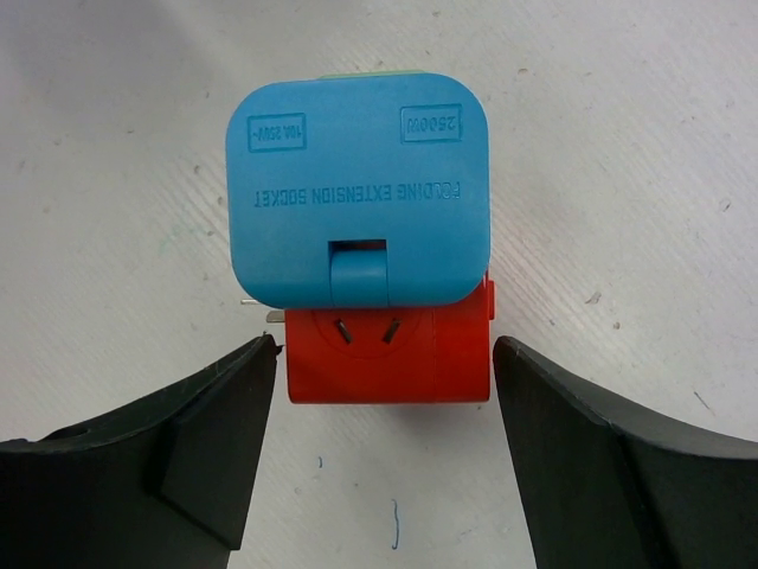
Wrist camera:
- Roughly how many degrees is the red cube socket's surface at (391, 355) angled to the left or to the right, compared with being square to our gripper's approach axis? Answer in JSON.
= {"direction": "left", "degrees": 5}
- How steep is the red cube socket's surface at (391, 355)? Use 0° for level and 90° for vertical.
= 3 degrees
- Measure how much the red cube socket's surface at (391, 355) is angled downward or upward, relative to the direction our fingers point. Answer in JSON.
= {"direction": "up", "degrees": 44}
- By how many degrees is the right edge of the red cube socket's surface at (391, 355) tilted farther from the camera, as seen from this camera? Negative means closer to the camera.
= -3
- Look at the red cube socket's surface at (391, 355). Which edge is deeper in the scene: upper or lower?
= Lower
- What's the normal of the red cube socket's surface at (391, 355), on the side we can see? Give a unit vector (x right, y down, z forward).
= x=-0.08, y=0.10, z=-0.99
